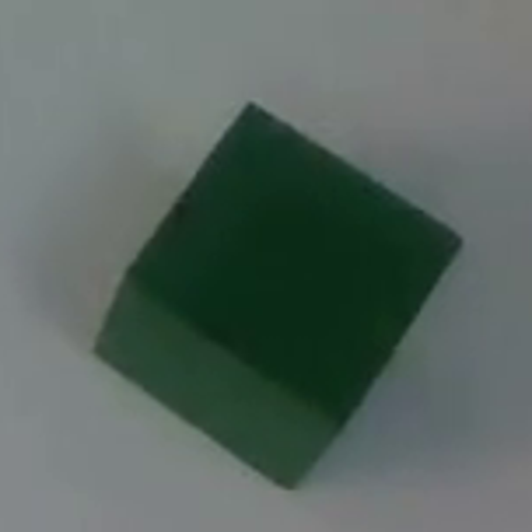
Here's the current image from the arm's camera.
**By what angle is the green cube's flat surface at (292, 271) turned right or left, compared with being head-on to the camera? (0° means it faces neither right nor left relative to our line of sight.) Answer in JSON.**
{"direction": "right", "degrees": 13}

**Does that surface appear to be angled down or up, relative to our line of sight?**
up

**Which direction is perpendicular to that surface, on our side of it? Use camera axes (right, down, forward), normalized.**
[0.21, -0.34, -0.92]

